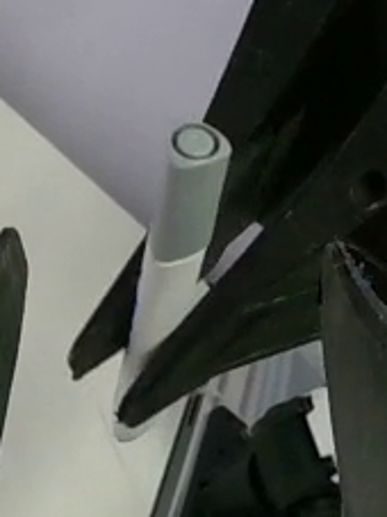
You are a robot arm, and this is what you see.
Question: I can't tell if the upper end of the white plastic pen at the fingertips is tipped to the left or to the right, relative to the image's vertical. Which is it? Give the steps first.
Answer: Ends: upper (x=215, y=127); lower (x=122, y=408)
Result: Right

